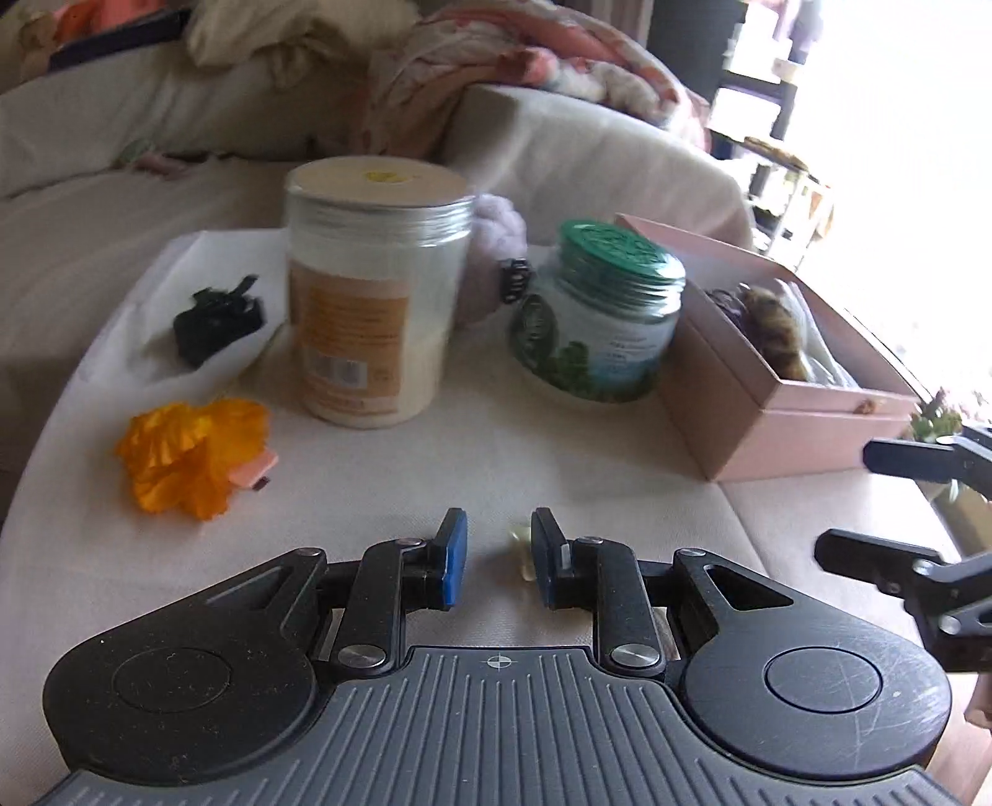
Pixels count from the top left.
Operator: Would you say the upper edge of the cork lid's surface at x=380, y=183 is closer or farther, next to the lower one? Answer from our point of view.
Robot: farther
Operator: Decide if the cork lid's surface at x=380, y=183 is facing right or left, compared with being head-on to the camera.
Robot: right
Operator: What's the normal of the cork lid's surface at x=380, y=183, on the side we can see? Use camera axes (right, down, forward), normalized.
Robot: x=0.23, y=-0.71, z=-0.67
